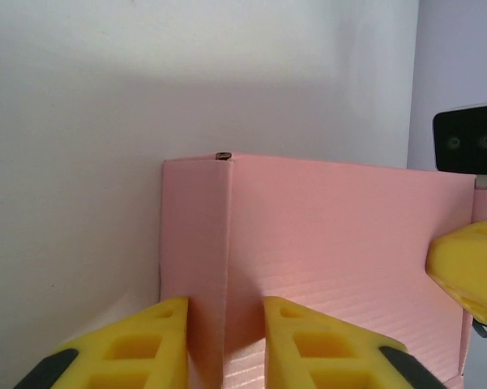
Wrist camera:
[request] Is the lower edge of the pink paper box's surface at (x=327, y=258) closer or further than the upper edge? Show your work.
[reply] Normal (right, down, forward): x=0.57, y=0.07, z=-0.82
Result: Further
